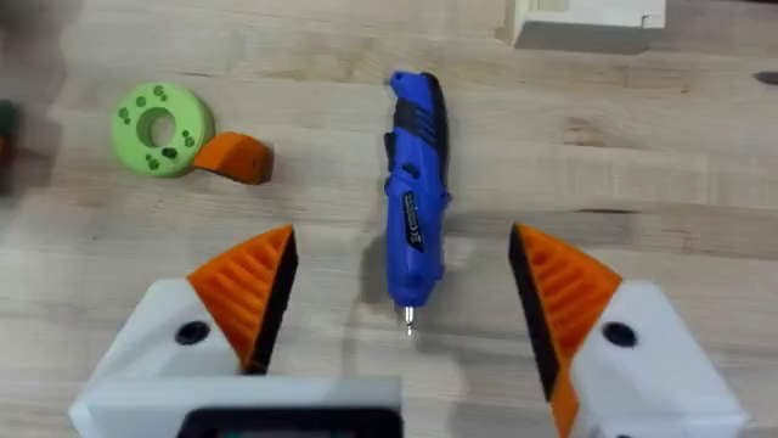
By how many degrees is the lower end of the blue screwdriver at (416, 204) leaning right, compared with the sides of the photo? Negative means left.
-3
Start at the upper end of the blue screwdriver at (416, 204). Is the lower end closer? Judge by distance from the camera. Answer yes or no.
yes
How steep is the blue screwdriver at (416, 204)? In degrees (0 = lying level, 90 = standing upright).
3 degrees
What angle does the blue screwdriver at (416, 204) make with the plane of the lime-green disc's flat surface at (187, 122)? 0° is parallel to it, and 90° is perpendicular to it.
3 degrees
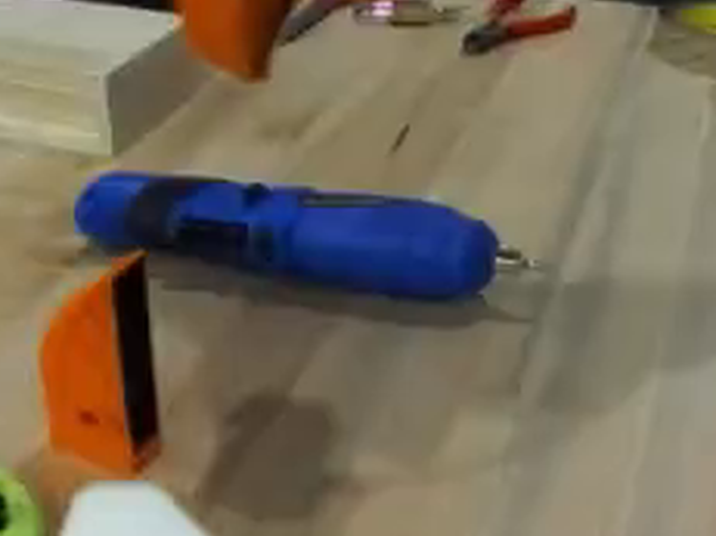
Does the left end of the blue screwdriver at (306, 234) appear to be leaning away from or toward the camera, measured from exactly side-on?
away
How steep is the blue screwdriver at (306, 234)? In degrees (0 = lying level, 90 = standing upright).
2 degrees
